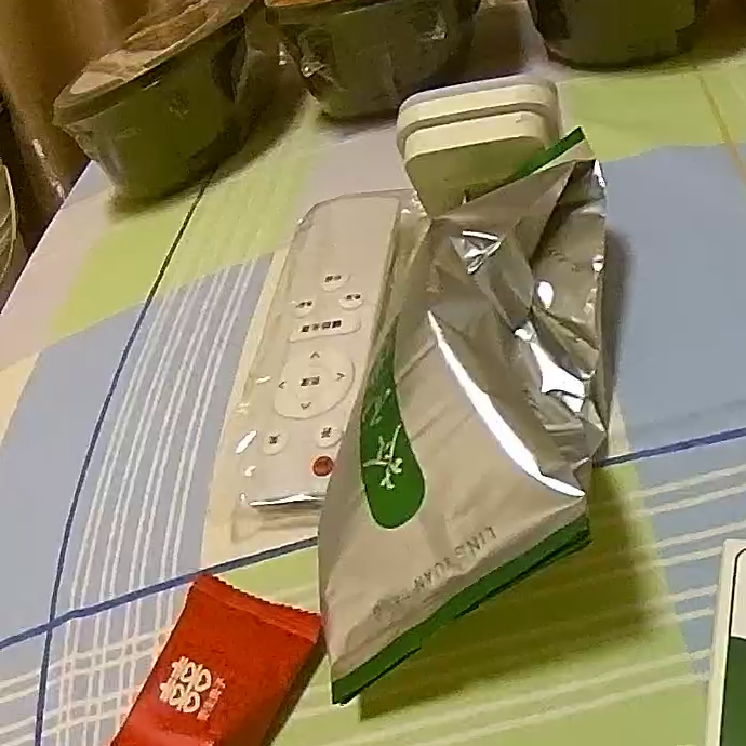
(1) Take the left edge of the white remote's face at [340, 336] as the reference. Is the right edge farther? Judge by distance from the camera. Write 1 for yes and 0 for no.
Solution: 0
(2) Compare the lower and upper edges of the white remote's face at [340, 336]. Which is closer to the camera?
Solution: lower
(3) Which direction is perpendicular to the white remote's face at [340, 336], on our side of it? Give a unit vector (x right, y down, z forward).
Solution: x=-0.21, y=-0.66, z=-0.72
